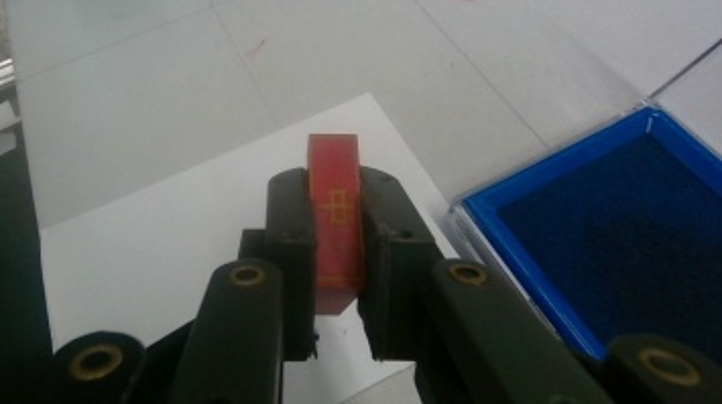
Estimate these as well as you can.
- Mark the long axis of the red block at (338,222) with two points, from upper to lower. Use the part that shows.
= (332,134) and (343,313)
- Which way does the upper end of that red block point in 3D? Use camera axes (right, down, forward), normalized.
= [-0.08, -0.91, 0.40]
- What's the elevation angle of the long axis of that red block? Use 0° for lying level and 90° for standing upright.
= 2°.
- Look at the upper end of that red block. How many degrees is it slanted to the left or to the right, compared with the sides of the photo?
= To the left by 3°.
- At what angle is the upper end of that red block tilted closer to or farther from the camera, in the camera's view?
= Farther from the camera by 22°.
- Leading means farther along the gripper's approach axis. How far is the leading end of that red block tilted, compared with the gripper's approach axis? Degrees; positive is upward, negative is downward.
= 45
